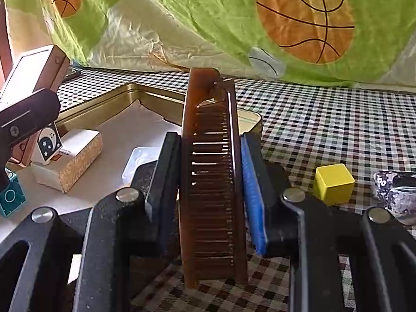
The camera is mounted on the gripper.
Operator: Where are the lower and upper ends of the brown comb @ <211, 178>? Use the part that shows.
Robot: <211, 287> and <210, 67>
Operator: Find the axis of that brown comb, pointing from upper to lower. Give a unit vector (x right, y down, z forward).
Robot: [0.00, 0.94, -0.35]
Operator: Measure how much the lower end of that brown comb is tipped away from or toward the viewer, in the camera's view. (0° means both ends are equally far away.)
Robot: Toward by 18 deg.
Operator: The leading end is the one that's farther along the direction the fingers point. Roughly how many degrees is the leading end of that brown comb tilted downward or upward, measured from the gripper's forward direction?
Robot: Up by 37 deg.
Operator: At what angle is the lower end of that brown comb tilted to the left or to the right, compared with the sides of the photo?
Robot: 0 deg.
